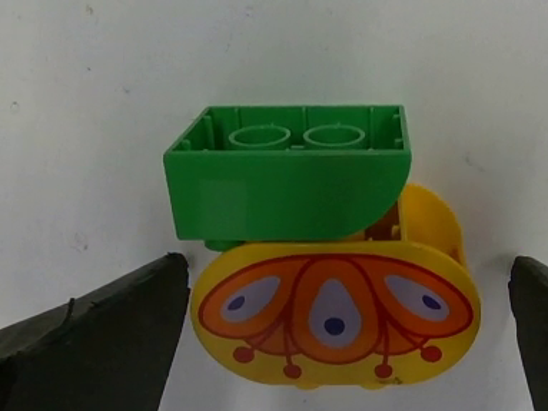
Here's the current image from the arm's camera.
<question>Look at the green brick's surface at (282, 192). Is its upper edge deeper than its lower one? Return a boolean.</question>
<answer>False</answer>
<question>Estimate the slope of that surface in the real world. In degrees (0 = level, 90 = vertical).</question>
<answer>1 deg.</answer>
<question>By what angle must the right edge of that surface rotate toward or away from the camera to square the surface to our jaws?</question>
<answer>0 deg.</answer>
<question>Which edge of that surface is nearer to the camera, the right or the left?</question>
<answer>The right edge.</answer>
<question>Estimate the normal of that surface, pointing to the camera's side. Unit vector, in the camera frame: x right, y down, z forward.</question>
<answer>[-0.15, 0.43, -0.89]</answer>
